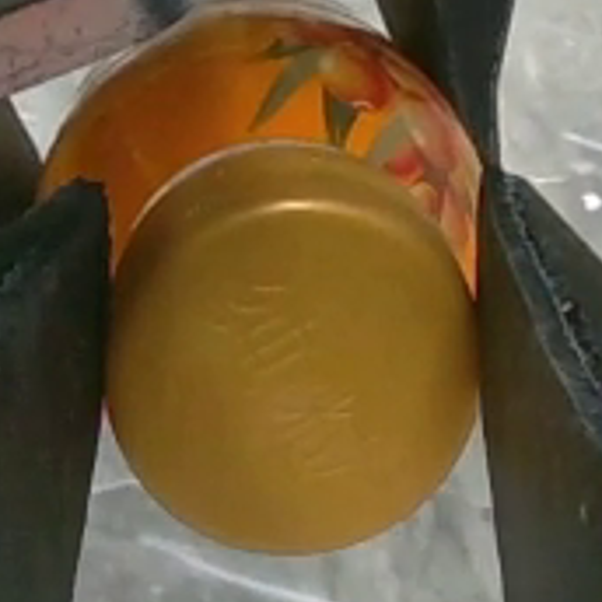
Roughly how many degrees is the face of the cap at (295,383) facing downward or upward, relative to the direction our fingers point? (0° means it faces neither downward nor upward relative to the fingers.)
Up by 44°
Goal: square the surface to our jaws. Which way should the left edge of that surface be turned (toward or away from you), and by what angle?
Turn it away from me by 6°
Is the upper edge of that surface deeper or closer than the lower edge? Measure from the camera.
Closer
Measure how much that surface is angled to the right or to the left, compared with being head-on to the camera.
Right by 4°
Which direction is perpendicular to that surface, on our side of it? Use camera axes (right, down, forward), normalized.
(0.07, 0.29, -0.95)
